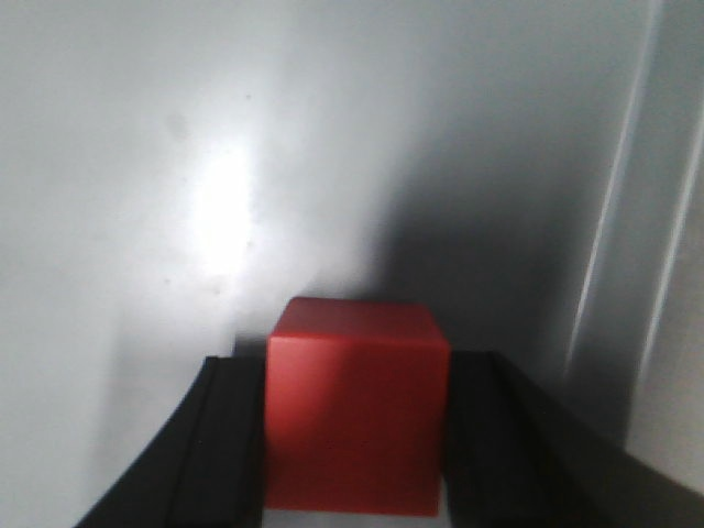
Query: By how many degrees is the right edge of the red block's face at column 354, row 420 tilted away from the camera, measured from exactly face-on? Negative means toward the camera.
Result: 1
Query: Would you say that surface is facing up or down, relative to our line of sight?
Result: down
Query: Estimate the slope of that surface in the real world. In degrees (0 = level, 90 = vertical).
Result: 3°
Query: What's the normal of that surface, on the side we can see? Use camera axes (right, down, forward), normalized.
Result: [0.01, 0.11, -0.99]
